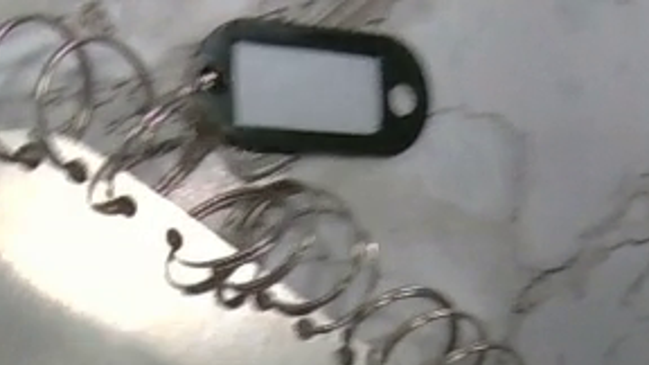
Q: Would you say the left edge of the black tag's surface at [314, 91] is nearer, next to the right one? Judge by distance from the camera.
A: yes
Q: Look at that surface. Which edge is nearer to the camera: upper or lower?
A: lower
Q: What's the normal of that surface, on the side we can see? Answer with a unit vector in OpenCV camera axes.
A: (0.39, -0.23, -0.89)
